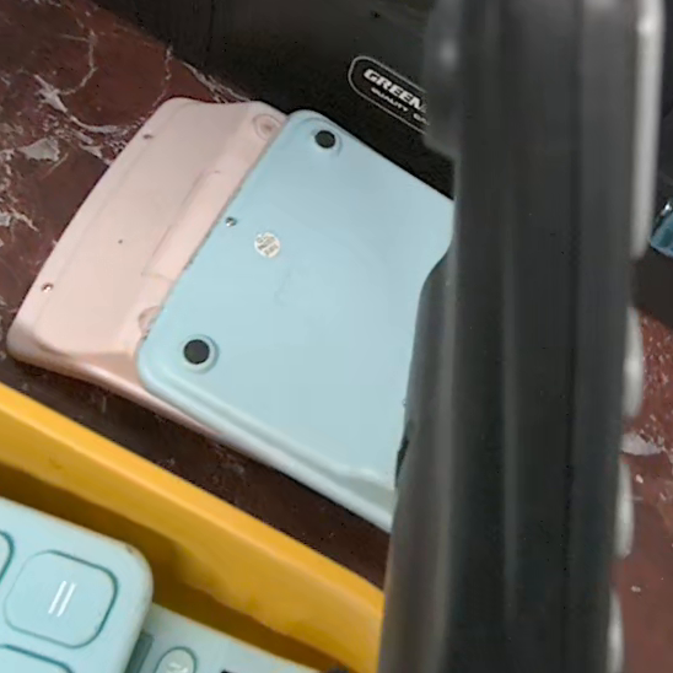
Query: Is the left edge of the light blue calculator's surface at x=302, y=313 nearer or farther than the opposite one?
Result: nearer
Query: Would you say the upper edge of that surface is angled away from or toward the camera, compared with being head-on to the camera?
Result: away from the camera
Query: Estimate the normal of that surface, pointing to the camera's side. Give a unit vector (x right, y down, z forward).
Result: x=0.19, y=-0.40, z=-0.90
